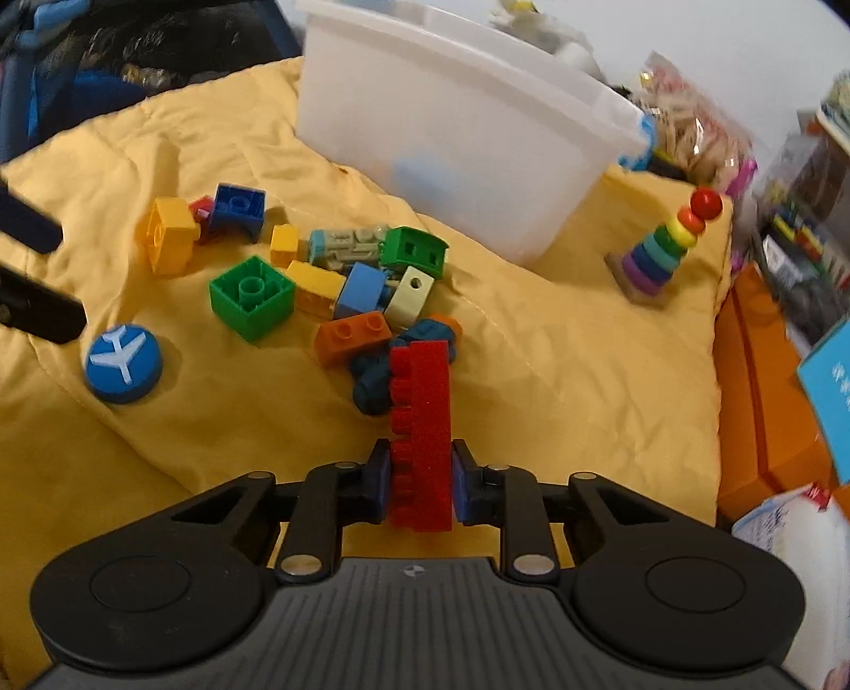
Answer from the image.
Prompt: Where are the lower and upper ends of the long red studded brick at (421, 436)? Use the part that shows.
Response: (422, 531) and (419, 340)

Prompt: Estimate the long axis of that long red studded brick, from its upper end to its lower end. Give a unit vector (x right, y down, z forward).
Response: (0.02, 0.92, -0.38)

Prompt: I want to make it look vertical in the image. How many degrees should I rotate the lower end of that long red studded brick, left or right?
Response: Turn it 1 deg left

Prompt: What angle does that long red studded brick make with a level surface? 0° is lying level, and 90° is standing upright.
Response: 14 deg

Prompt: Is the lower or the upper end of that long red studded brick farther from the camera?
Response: The upper end

